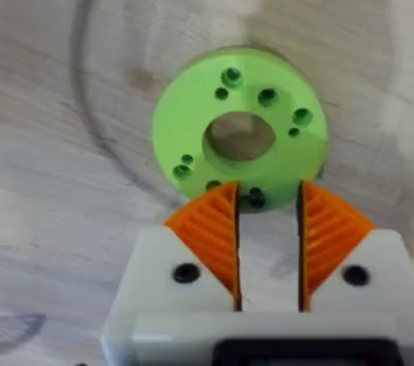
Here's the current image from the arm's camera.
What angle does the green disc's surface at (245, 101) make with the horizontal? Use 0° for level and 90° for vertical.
0°
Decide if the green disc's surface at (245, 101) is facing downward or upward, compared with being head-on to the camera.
down
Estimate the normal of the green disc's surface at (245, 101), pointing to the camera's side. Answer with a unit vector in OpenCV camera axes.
x=-0.12, y=0.52, z=-0.85
